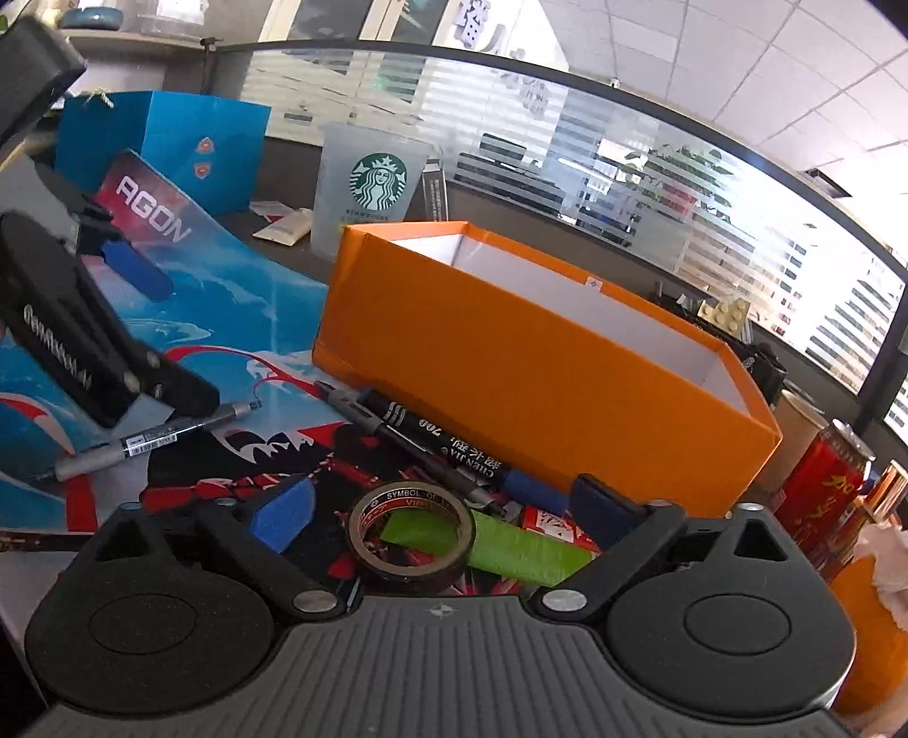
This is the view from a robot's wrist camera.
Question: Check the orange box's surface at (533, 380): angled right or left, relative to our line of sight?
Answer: Left.

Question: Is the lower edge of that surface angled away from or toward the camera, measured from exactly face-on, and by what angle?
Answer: 17 degrees away from the camera.

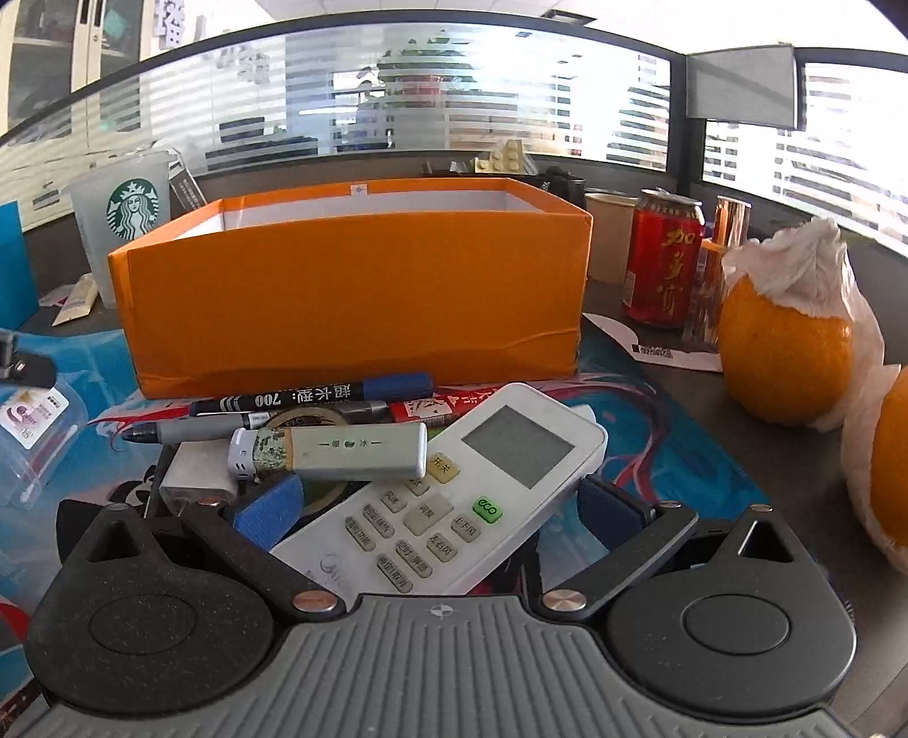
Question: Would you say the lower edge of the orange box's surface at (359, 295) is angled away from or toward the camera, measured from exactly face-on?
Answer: Away from the camera.

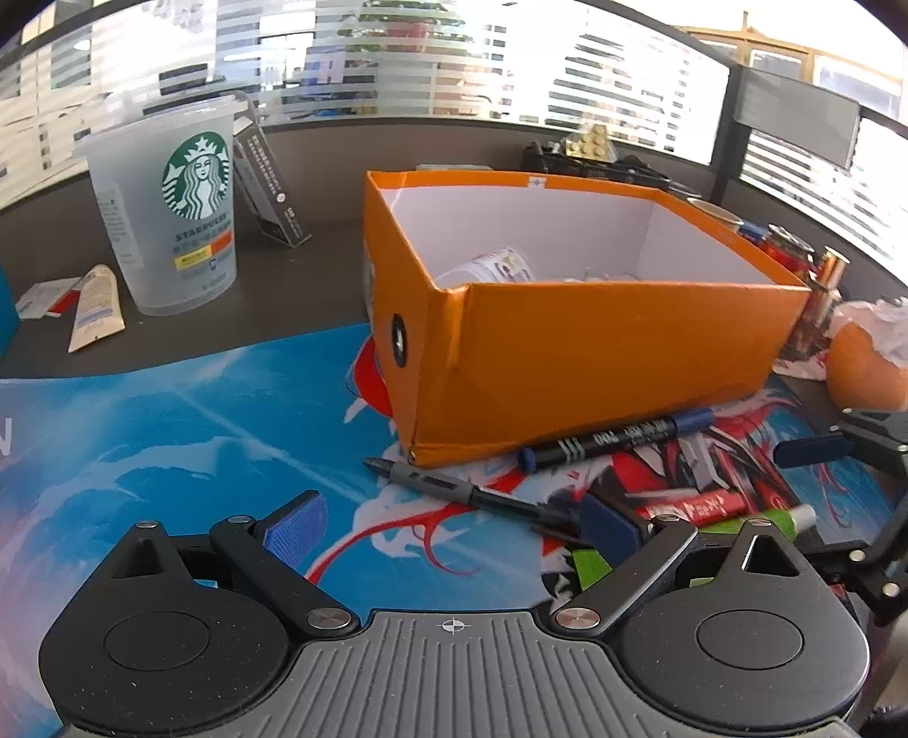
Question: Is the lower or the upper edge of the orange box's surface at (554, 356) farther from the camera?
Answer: The lower edge.

